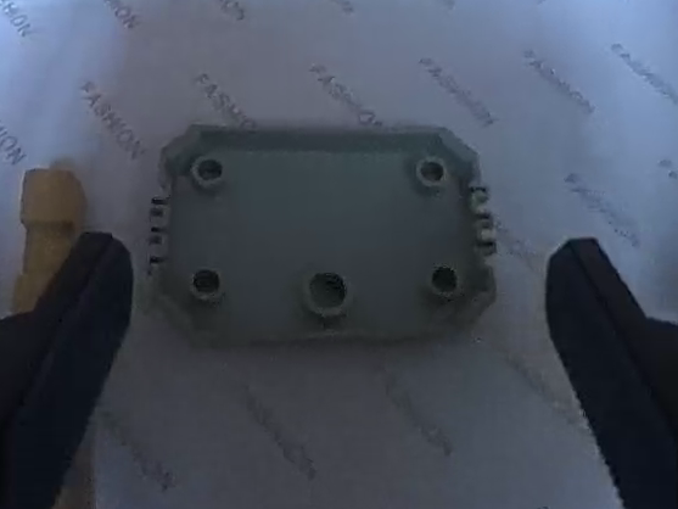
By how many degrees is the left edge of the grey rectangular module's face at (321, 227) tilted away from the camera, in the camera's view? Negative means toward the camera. -6
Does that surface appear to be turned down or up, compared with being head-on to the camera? Up.
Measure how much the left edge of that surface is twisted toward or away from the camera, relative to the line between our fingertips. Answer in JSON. {"direction": "toward", "degrees": 6}
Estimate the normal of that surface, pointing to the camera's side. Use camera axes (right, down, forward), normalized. [0.12, -0.27, -0.95]
